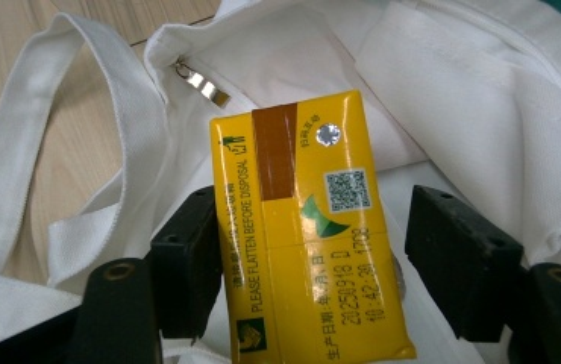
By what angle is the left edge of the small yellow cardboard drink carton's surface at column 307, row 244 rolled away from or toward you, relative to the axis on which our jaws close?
9° away from me
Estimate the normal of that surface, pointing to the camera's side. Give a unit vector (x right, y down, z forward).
[-0.16, -0.13, -0.98]
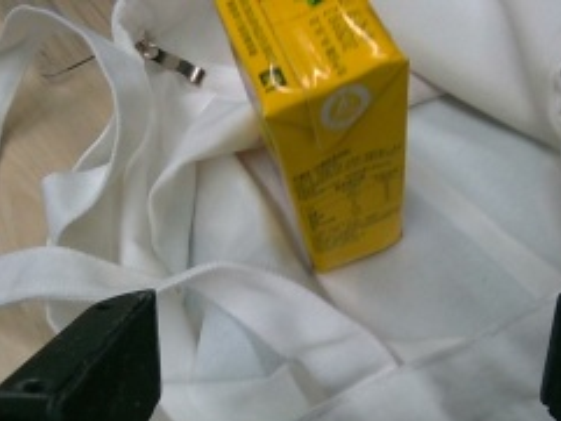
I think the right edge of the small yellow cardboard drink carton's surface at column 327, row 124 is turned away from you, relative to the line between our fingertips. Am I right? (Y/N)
Y
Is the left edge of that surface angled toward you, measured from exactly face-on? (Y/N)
Y
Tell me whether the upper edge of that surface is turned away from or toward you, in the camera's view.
Toward me
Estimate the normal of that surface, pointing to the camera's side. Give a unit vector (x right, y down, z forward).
[0.34, 0.76, -0.55]
